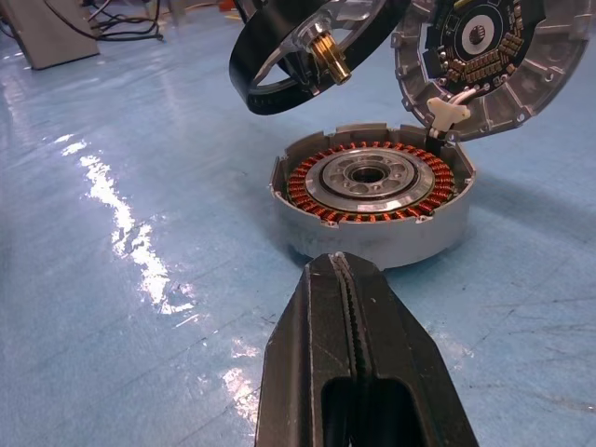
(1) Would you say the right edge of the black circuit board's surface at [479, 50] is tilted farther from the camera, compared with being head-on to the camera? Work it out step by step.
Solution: Normal (right, down, forward): (-0.84, 0.26, -0.48)
Result: No
